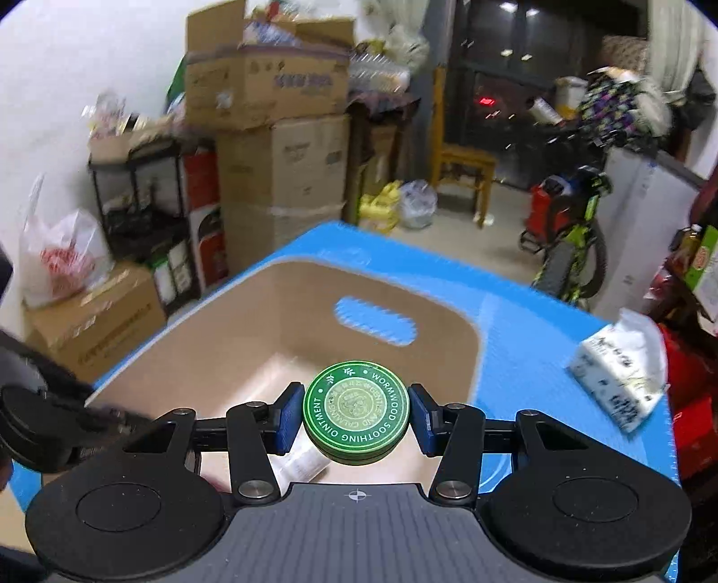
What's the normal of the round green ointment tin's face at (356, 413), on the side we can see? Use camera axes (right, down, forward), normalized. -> [-0.04, -0.70, -0.71]
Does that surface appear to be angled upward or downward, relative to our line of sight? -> Upward.
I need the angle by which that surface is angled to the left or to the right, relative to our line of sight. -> 3 degrees to the left.
